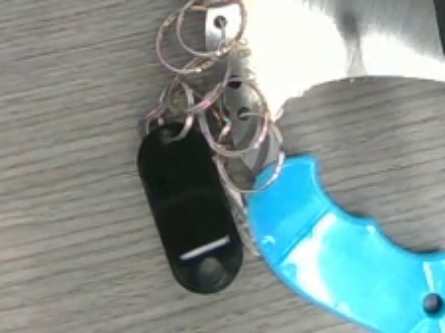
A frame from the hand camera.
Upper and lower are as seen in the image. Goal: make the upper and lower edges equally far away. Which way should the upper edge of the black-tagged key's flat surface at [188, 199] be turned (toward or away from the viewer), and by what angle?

turn it away from the viewer by 2 degrees

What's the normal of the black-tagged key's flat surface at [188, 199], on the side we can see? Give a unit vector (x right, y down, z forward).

(0.01, 0.00, -1.00)

